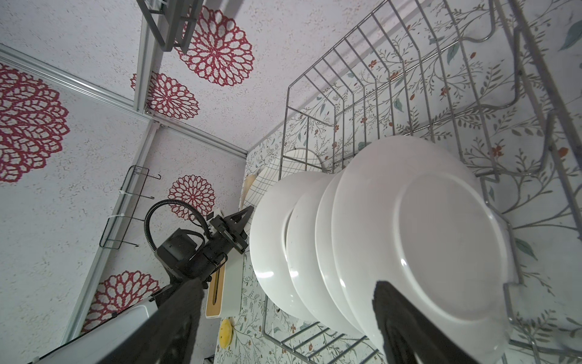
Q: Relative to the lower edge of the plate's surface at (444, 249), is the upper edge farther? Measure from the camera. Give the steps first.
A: Normal (right, down, forward): [0.27, -0.30, -0.92]
Result: Yes.
